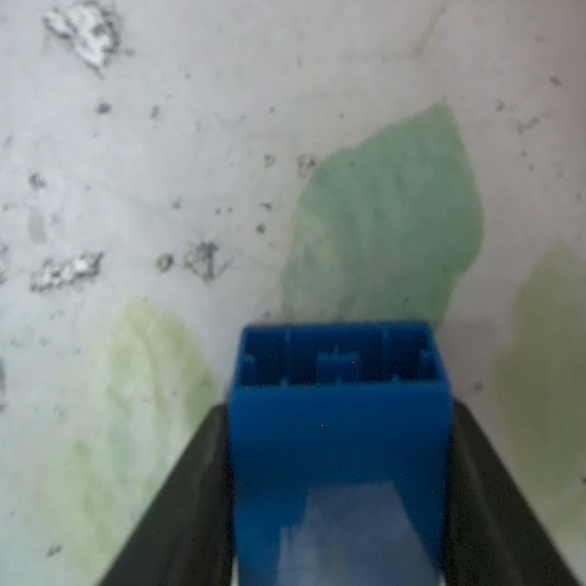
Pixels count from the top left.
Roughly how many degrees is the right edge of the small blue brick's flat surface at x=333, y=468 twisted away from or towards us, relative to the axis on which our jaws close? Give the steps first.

Normal (right, down, forward): (-0.04, 0.28, -0.96)
Line between the fingertips: (1.00, 0.02, -0.08)
Result: 2 degrees away from us

